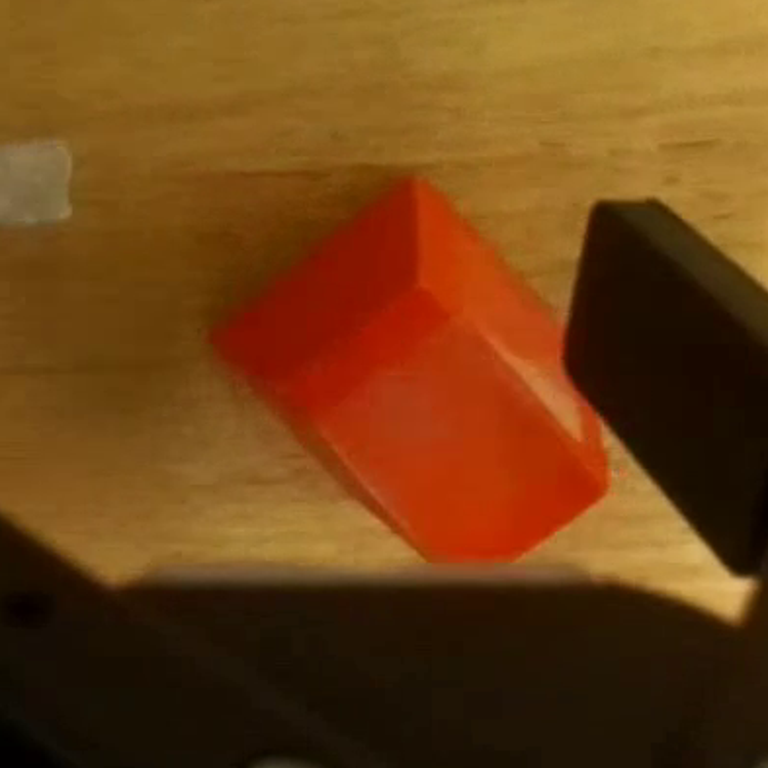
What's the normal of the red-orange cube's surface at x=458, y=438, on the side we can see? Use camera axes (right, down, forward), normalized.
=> (0.17, 0.45, -0.88)
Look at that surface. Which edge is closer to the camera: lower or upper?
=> upper
